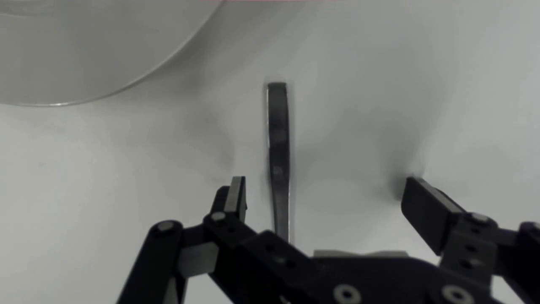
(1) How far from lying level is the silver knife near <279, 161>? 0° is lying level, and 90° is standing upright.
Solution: 0°
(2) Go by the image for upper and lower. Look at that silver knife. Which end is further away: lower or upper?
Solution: The lower end
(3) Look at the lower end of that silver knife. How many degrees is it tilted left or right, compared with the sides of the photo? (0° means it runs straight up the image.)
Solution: 2° right
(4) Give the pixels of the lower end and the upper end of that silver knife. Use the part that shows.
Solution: <282, 241> and <277, 82>
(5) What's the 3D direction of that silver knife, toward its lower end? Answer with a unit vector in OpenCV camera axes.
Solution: (0.05, 0.91, 0.40)
